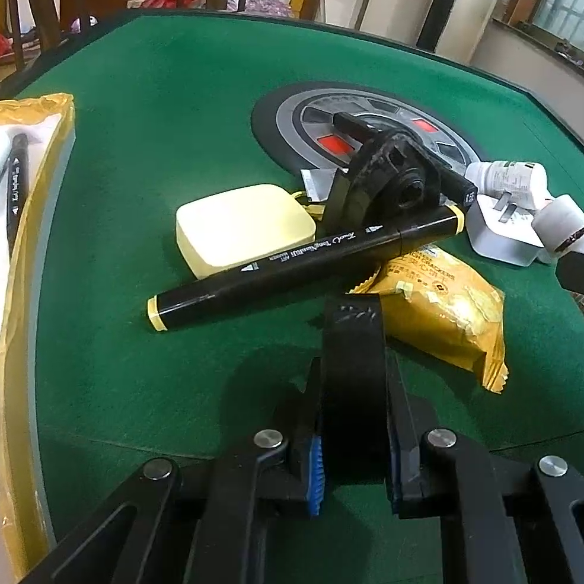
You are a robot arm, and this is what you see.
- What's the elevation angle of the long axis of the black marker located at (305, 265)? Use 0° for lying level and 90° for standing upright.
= 13°
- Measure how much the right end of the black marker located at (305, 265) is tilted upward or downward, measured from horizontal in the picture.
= 17° up
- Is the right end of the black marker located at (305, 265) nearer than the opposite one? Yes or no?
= no
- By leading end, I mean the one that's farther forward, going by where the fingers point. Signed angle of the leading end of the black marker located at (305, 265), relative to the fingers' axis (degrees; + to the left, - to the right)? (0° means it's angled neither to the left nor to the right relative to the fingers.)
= -71
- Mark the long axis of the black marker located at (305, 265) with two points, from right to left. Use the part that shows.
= (464, 218) and (148, 315)
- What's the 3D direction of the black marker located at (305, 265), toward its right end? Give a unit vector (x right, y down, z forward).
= x=0.95, y=-0.30, z=0.09
